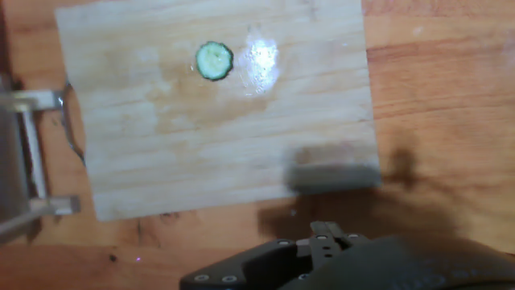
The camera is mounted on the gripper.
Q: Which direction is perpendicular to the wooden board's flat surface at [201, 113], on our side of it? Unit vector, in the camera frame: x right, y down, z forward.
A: (-0.07, 0.13, -0.99)
